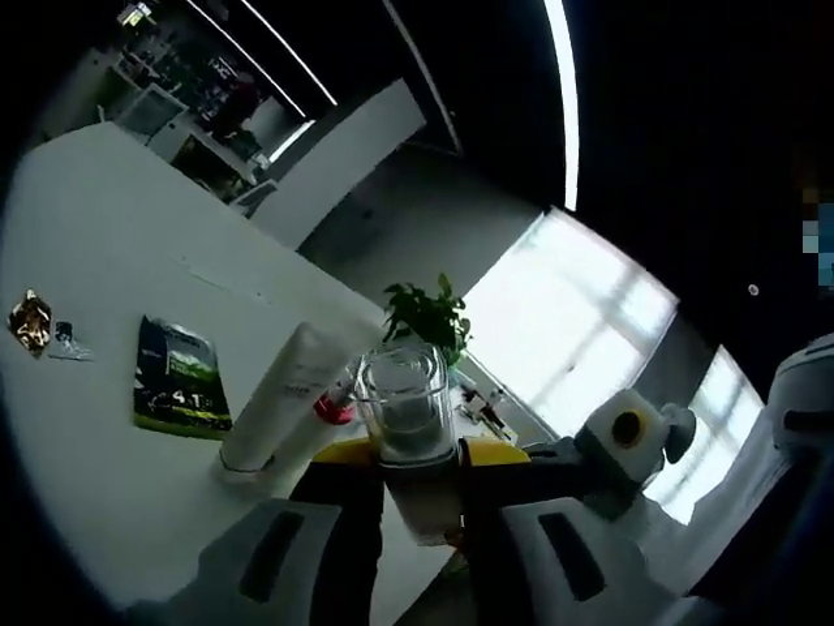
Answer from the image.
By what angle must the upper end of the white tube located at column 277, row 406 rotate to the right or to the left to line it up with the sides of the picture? turn it to the left by 36 degrees
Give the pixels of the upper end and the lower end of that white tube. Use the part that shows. column 331, row 335 and column 228, row 479
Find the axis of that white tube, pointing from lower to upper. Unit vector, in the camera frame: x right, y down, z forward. x=0.66, y=-0.75, z=-0.05
